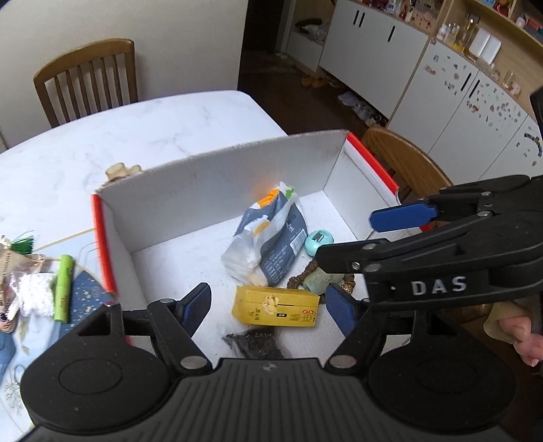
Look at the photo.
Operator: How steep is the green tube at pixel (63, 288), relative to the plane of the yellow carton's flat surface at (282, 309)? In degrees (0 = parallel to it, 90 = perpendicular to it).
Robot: 26°
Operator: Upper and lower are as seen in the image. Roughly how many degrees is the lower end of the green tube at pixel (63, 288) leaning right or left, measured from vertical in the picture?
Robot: 5° left
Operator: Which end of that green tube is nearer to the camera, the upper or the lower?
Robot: Lower
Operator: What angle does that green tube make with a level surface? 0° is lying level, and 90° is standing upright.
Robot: 1°
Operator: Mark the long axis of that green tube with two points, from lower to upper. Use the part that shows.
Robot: (61, 322) and (68, 254)
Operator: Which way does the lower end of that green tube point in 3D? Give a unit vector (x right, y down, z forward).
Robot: (0.21, 0.82, -0.53)
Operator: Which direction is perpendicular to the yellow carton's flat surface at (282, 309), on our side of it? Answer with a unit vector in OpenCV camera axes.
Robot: (0.17, -0.14, -0.98)
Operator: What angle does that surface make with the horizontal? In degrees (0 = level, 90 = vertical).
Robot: 25°
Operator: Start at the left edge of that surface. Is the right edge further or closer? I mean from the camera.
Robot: Further
